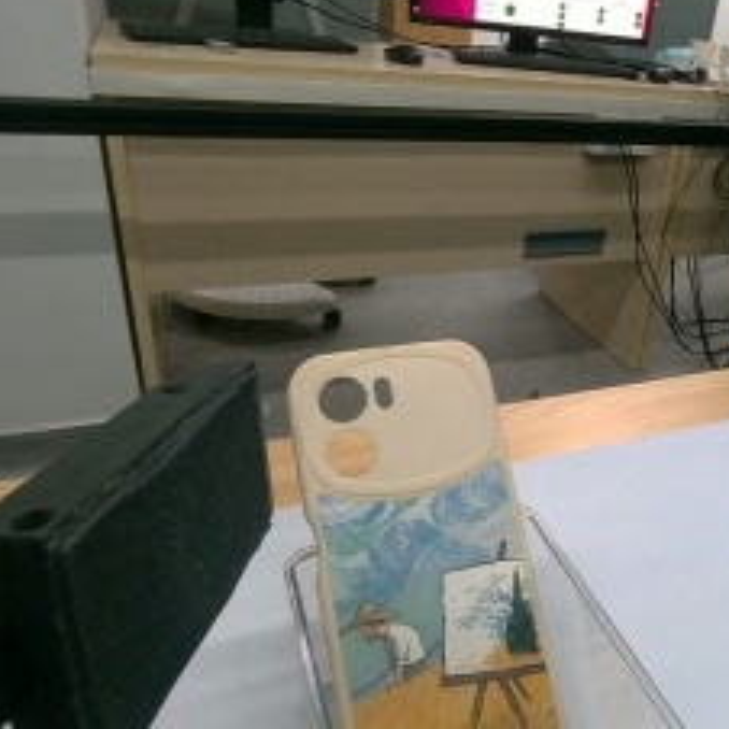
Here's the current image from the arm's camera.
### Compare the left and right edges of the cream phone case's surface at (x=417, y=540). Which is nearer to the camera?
The left edge.

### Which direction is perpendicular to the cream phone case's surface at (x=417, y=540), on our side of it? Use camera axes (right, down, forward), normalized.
x=0.17, y=-0.28, z=-0.94

